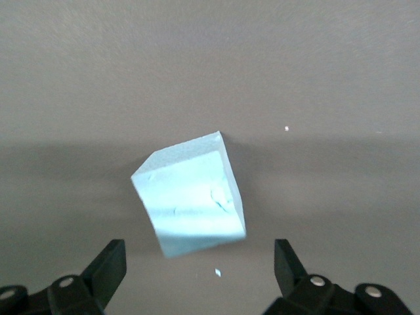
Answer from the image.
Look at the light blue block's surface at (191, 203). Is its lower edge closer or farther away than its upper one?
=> farther away
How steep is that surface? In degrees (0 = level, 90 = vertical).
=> 4°
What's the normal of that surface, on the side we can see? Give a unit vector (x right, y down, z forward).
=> (-0.04, 0.22, -0.98)
